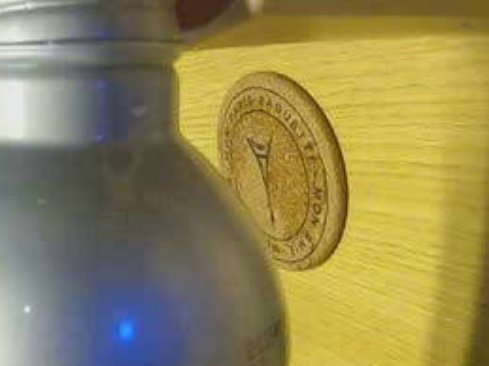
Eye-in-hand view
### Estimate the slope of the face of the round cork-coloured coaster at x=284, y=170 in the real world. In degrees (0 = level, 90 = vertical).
0 deg

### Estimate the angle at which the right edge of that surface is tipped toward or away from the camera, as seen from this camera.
53 deg toward the camera

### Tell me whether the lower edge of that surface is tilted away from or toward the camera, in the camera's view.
Away from the camera

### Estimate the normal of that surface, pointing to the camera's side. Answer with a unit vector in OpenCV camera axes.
[-0.83, 0.19, -0.53]

